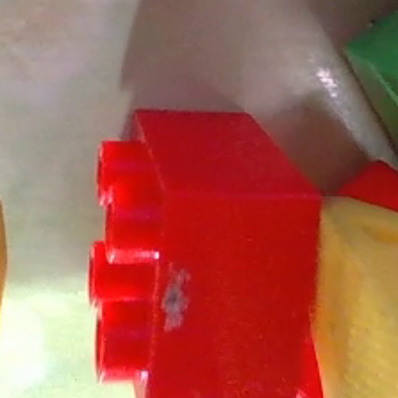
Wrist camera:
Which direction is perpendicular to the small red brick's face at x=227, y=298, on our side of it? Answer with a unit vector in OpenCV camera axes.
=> x=0.17, y=0.38, z=-0.91
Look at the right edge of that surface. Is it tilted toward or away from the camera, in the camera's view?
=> Away.
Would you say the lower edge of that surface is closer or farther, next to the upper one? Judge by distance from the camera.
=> Farther.
